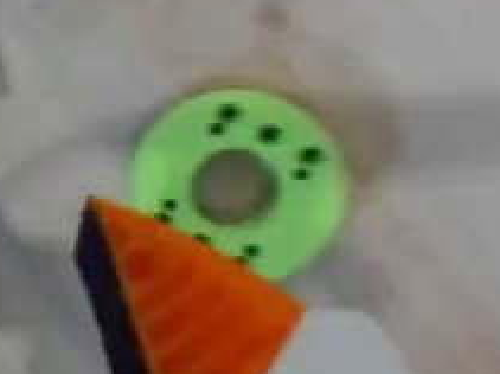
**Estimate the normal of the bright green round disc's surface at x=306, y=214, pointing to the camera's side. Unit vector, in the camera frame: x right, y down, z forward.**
[0.11, 0.08, -0.99]

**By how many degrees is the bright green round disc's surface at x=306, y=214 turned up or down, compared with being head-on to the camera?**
Down by 6°.

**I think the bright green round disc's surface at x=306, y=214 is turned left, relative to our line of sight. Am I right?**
No.

